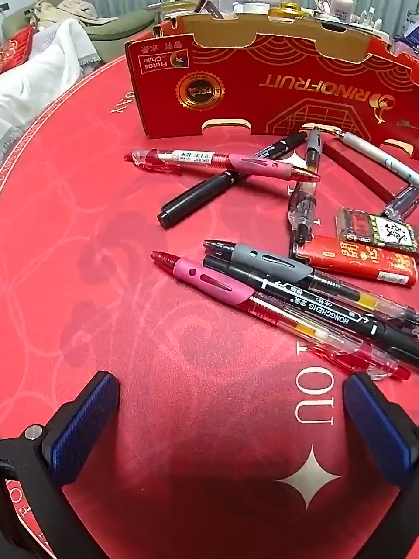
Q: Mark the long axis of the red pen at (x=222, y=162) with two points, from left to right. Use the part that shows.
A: (x=124, y=158) and (x=319, y=177)
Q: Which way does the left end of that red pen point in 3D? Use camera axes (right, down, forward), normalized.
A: [-0.90, -0.25, 0.37]
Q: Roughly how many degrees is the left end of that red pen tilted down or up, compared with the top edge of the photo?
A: 5 degrees up
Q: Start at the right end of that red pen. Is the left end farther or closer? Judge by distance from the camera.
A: Farther
